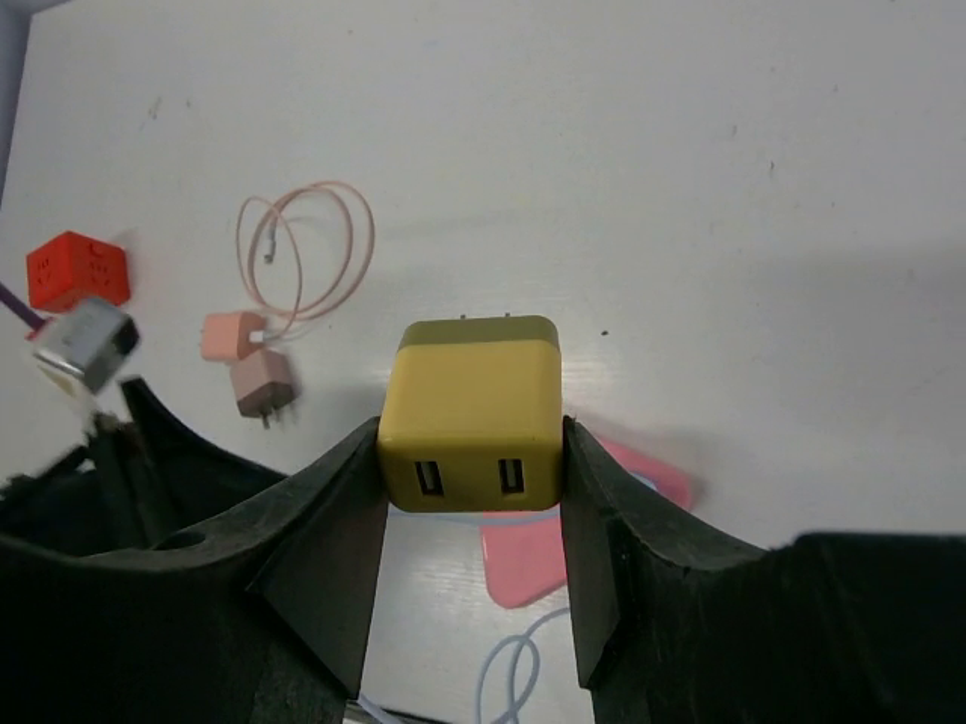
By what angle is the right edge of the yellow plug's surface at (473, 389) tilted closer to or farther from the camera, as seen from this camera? 7° closer to the camera
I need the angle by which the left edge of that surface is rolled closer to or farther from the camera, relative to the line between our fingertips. 3° farther from the camera
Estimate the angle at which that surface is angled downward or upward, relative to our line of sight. 44° upward
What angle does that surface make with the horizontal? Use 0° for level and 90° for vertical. 41°
